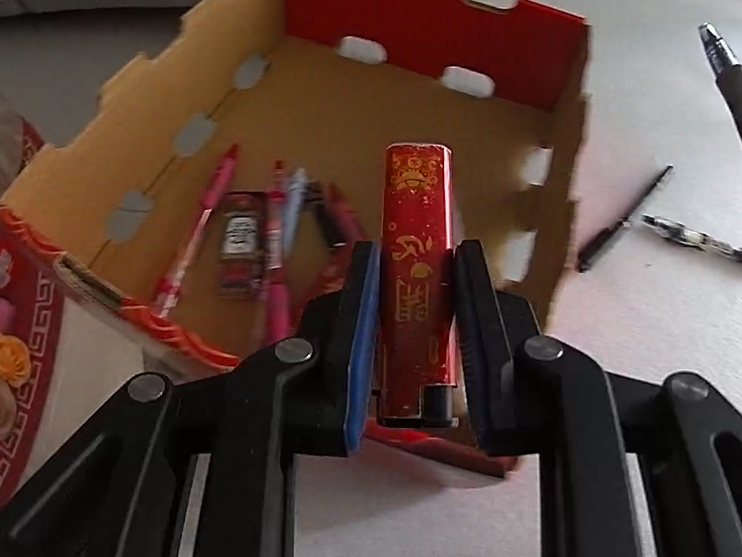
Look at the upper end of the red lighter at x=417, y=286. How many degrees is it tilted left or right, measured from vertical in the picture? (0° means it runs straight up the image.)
1 degree left
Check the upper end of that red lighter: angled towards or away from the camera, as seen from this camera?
Away
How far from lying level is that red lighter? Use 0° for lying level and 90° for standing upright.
14 degrees
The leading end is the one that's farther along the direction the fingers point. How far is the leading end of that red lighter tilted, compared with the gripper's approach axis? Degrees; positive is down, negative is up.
-45
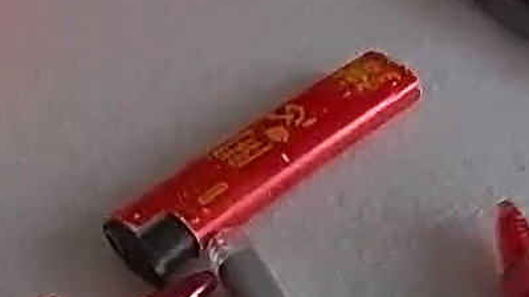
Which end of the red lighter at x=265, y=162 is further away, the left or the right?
Right
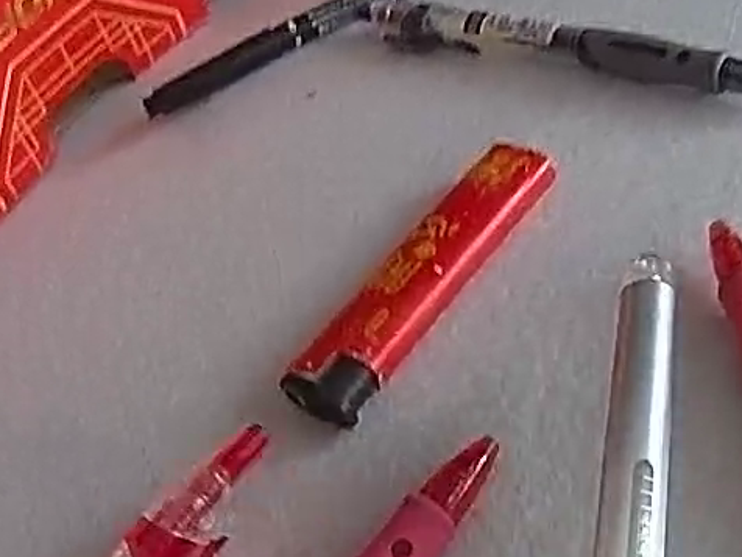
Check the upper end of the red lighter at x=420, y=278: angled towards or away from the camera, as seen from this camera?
Away
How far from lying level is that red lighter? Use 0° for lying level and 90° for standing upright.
1 degree
